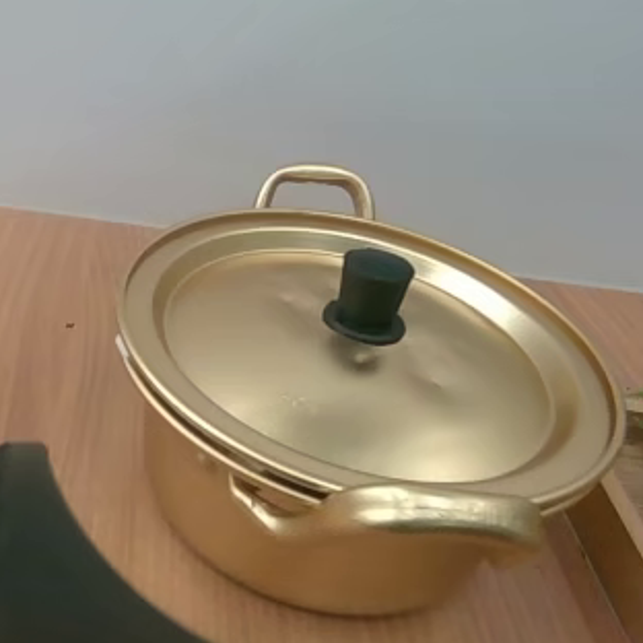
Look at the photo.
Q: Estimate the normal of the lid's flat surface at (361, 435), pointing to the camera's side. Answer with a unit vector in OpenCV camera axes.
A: (0.25, -0.81, -0.53)
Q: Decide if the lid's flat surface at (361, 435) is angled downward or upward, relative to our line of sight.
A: up
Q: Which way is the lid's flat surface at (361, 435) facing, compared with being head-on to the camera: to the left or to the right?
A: right
